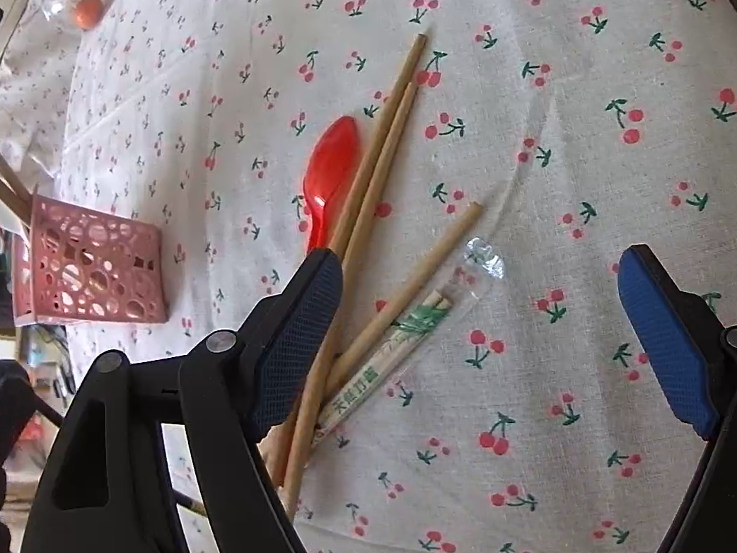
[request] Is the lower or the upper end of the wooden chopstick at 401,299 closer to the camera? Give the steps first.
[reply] Ends: upper 479,203; lower 322,392
Axis, lower to upper (right, down, forward): x=0.58, y=-0.73, z=-0.35
Result: Upper
